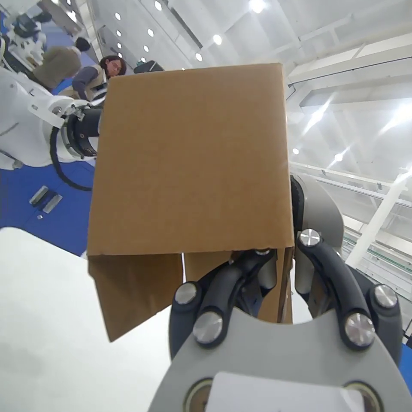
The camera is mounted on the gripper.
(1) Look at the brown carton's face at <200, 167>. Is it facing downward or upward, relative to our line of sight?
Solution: Upward
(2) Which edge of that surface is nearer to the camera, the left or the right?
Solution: The right edge
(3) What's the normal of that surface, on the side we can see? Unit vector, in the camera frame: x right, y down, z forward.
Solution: x=-0.35, y=-0.10, z=-0.93
